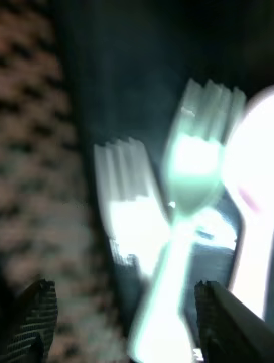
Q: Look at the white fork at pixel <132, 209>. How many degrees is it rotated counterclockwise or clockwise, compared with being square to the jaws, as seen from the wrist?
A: Counterclockwise by 14°.
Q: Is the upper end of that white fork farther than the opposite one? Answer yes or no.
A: No.
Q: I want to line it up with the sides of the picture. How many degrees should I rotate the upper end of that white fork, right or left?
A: Turn it right by 15°.
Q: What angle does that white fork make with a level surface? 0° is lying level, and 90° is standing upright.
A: 0°.
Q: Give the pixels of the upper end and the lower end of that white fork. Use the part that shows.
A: <113, 140> and <151, 280>
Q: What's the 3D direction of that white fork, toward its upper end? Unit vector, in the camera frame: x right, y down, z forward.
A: x=-0.22, y=-0.88, z=-0.43
